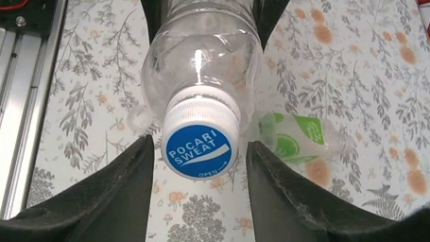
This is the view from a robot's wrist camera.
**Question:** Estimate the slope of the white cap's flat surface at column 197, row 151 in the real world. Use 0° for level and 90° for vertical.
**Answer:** 61°

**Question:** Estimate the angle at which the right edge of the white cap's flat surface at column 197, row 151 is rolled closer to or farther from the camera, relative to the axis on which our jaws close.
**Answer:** closer by 1°

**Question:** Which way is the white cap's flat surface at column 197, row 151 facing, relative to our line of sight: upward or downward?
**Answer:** down

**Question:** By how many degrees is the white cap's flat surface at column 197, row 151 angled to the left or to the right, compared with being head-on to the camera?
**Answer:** left by 3°

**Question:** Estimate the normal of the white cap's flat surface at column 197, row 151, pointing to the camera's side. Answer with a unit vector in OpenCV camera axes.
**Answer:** (0.00, 0.58, -0.81)

